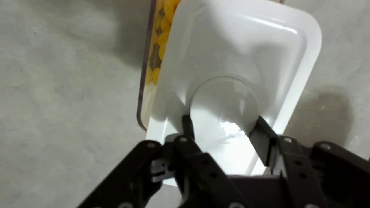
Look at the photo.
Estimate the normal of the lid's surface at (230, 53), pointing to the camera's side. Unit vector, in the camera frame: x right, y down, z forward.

(0.00, 0.35, -0.94)

